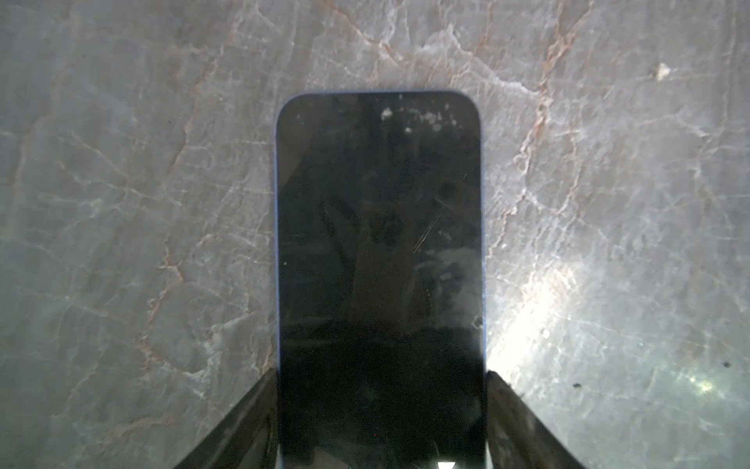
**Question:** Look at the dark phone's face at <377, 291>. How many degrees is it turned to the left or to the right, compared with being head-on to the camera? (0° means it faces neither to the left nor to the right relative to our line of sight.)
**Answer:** 3° left

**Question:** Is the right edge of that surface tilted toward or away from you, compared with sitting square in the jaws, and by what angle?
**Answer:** 2° toward

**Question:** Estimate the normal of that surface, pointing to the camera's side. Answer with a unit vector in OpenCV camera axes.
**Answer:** (-0.05, 0.04, -1.00)

